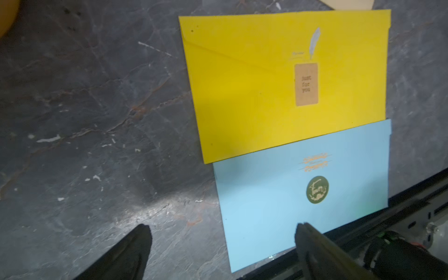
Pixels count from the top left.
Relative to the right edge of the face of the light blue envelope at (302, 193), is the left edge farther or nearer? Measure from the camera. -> Nearer.
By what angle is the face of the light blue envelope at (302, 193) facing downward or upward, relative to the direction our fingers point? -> 19° up.
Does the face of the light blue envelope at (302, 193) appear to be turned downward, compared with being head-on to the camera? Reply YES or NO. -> YES
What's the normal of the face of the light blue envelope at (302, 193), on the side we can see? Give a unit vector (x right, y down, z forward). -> (0.26, 0.13, -0.96)
